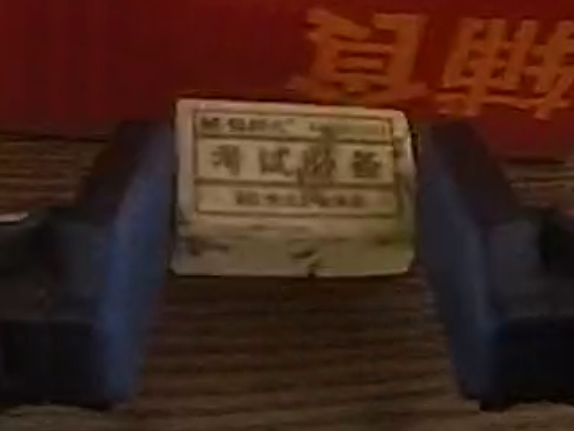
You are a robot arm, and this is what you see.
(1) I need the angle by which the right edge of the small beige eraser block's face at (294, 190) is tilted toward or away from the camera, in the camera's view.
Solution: 5 deg away
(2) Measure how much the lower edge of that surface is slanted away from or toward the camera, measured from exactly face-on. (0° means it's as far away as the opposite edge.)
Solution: 29 deg toward
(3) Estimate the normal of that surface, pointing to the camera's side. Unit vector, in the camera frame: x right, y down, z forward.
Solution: (0.07, -0.46, -0.88)
